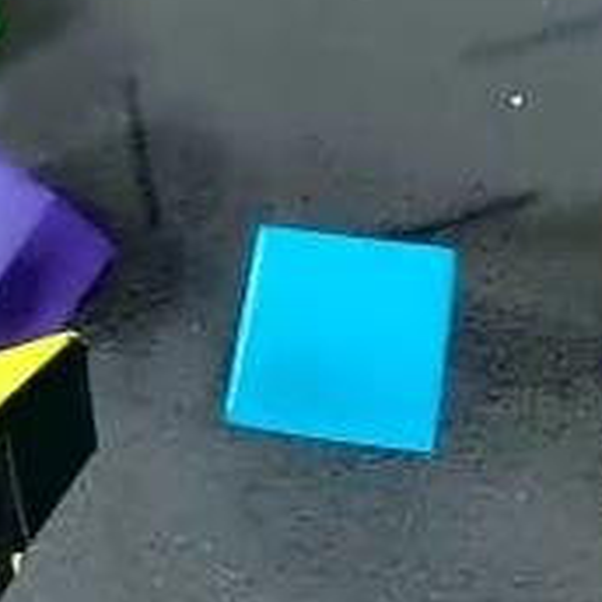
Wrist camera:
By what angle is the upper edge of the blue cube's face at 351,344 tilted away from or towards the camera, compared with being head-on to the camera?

7° away

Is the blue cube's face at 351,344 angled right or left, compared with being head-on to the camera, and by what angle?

3° left

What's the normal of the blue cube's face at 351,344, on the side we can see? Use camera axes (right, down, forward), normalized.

(-0.11, -0.19, -0.98)

